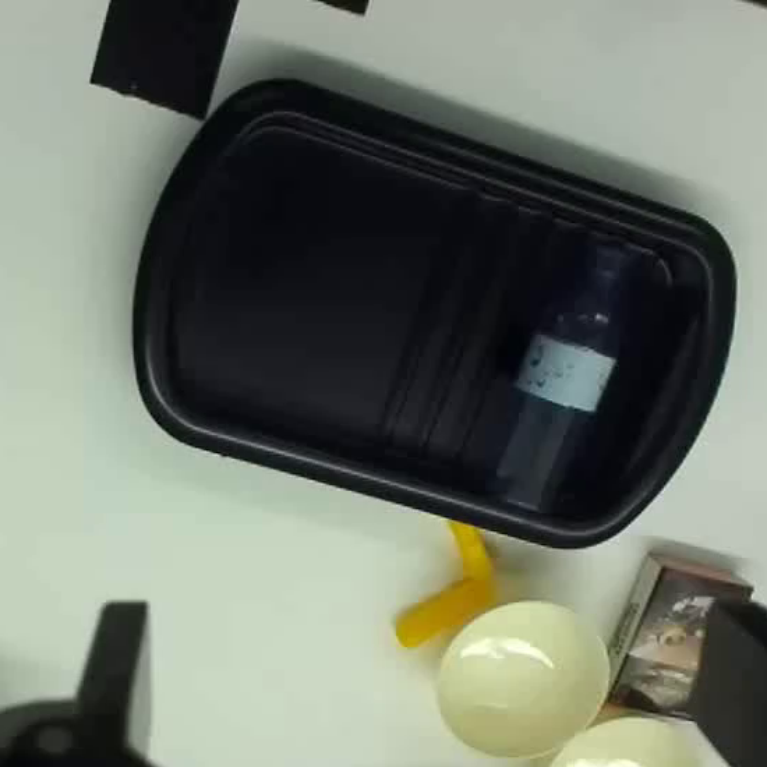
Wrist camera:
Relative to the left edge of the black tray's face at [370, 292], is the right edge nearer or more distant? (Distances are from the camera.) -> more distant
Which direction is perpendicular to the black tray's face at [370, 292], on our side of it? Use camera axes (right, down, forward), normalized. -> [0.18, 0.20, -0.96]
